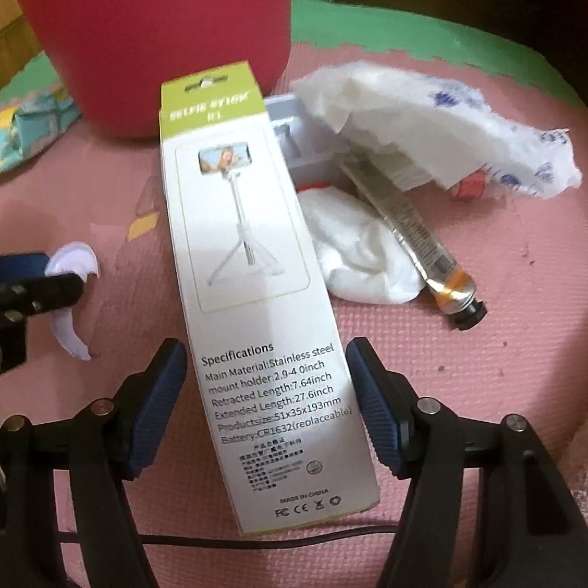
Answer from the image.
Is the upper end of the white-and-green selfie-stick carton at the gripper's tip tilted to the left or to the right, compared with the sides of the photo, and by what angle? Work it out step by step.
Ends: upper (197,71); lower (318,526)
Result: to the left by 15 degrees

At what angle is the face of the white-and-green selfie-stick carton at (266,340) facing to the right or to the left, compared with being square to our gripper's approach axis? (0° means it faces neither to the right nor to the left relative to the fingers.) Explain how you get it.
Normal (right, down, forward): x=0.06, y=-0.21, z=-0.98
Fingers: x=-0.08, y=-0.36, z=0.93
Result: to the left by 2 degrees

